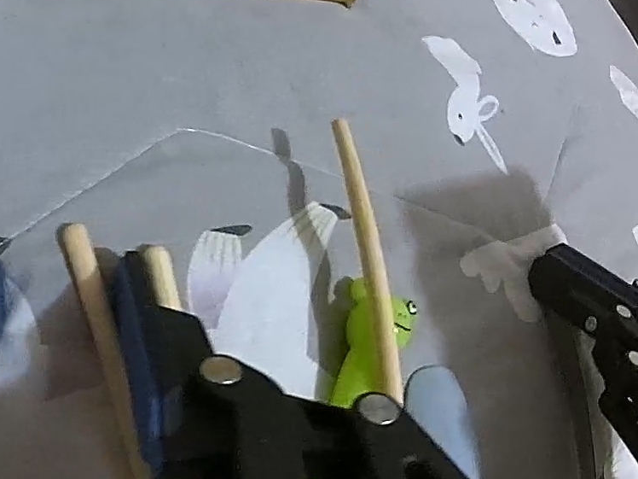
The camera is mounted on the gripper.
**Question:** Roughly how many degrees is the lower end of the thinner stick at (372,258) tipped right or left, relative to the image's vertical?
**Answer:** 11° right

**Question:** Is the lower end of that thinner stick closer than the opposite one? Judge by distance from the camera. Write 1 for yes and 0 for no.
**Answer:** 1

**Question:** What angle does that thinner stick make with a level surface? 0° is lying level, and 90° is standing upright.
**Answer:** 3°

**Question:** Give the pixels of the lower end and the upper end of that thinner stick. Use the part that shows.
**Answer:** (393,400) and (337,119)

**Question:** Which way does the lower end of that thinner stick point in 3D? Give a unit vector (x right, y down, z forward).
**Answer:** (0.19, 0.92, -0.34)

